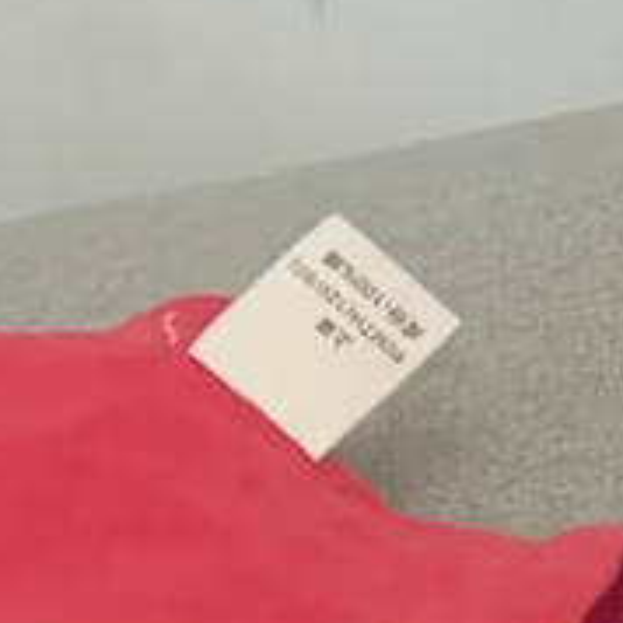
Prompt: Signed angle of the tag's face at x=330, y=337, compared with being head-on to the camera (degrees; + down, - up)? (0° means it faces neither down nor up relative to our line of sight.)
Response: -19

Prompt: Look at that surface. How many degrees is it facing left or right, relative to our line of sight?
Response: right by 5 degrees

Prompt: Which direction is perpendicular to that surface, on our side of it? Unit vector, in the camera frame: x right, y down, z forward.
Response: [0.08, -0.35, -0.94]

